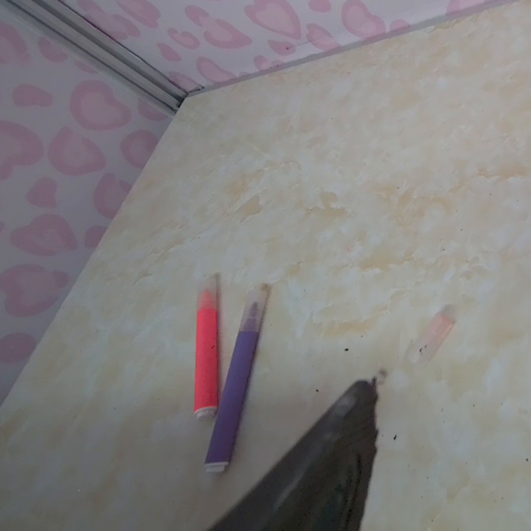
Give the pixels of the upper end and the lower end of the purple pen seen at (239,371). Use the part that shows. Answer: (260,284) and (214,472)
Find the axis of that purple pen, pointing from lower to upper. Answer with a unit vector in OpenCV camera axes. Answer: (0.16, -0.89, 0.43)
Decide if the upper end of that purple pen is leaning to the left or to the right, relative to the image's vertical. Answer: Right.
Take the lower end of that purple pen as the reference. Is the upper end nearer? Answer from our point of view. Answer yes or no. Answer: No.
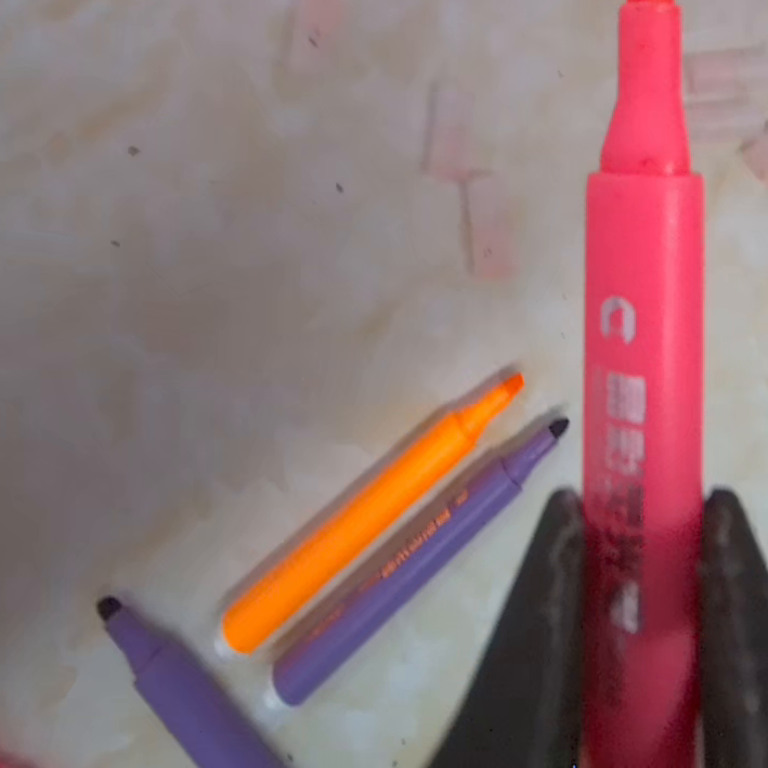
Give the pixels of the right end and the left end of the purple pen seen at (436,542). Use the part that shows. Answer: (565,417) and (275,696)
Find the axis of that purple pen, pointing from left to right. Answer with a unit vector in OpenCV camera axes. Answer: (0.76, -0.62, -0.19)
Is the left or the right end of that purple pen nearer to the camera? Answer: Right.
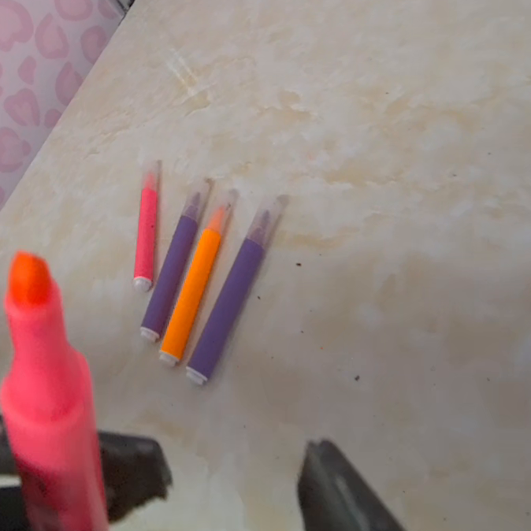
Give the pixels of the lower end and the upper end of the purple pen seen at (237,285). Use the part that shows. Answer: (194,382) and (278,192)
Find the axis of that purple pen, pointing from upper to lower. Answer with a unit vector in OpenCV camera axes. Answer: (-0.40, 0.85, -0.34)
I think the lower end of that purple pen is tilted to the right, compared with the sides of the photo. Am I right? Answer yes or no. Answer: No.
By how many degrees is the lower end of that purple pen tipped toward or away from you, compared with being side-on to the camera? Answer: 17° toward.
